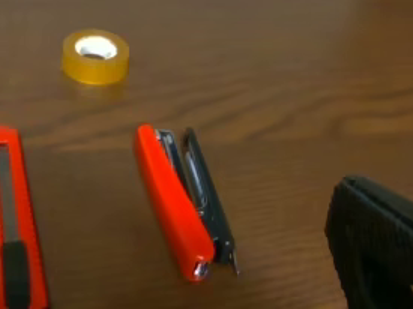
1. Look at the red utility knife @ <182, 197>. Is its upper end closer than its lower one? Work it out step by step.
Ends: upper <148, 123>; lower <220, 280>
Axis, lower to upper (right, down, forward): x=-0.38, y=-0.72, z=0.58
Result: no
